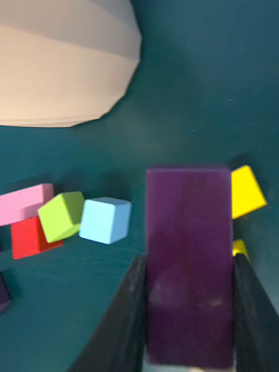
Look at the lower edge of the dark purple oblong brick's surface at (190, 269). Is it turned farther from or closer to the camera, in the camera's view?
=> Farther from the camera.
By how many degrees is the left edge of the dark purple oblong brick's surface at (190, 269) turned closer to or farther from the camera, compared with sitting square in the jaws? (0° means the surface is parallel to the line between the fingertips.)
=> Farther from the camera by 6 degrees.
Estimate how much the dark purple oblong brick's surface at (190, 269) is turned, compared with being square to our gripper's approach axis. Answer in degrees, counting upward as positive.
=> 33
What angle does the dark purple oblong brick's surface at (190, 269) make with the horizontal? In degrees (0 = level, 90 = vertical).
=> 12 degrees.
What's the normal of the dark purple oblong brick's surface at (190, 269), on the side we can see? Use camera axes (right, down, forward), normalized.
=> [-0.26, 0.10, -0.96]
